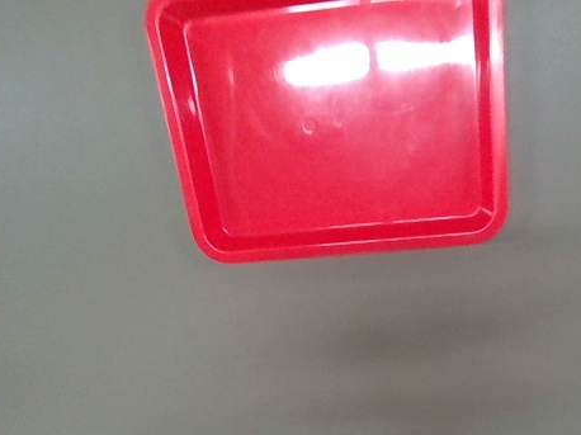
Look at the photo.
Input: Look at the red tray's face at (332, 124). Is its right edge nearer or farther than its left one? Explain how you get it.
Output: Normal (right, down, forward): [-0.25, 0.19, -0.95]
Result: Nearer
